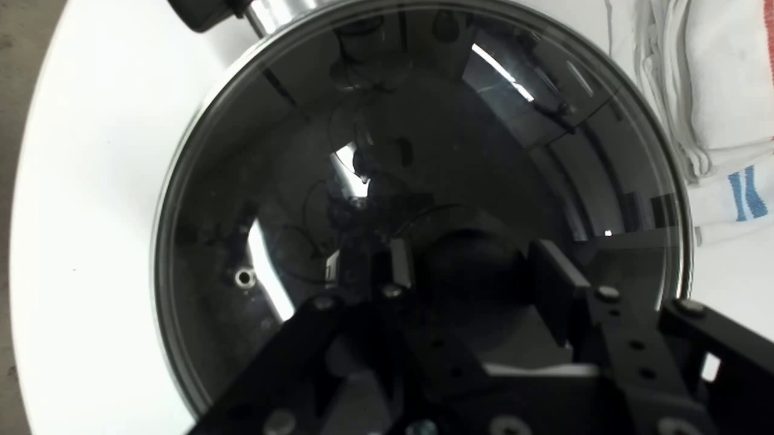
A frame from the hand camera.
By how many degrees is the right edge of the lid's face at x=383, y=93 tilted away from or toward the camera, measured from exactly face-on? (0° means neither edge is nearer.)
away from the camera by 4 deg
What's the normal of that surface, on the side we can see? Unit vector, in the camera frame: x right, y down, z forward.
[0.08, 0.05, -1.00]
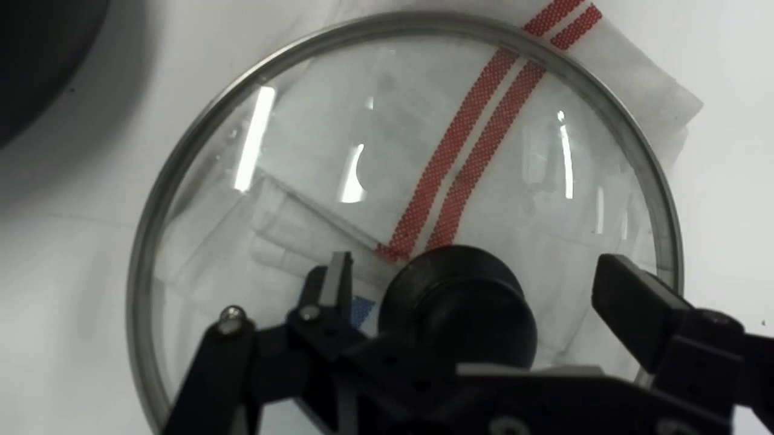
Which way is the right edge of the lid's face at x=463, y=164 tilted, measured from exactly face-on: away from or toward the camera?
away from the camera
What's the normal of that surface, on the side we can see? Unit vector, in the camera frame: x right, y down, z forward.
[0.25, -0.07, -0.97]
